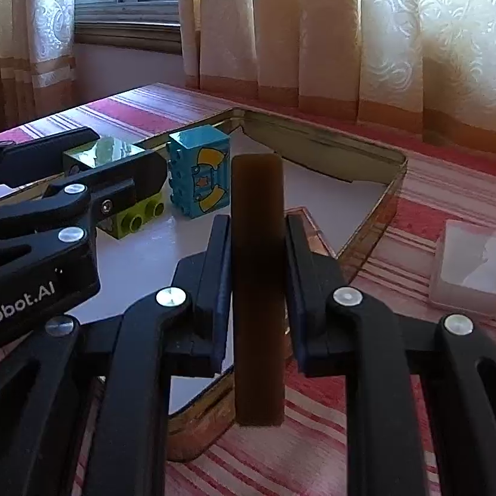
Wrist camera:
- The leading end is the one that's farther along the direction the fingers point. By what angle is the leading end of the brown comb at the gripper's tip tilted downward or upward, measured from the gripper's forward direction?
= Up by 60 degrees
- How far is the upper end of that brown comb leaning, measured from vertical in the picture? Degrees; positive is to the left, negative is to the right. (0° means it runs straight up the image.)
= 2
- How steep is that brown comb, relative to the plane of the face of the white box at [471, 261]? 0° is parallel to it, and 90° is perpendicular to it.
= 51 degrees
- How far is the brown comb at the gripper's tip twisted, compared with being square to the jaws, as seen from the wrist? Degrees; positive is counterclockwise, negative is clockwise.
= 3
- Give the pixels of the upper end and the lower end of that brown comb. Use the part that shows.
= [253, 154] and [264, 426]
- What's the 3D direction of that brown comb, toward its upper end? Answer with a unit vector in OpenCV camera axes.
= [-0.04, -1.00, -0.05]
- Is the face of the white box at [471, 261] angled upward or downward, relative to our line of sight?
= Up
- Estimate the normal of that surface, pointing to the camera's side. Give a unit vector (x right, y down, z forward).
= [0.00, -0.74, -0.67]
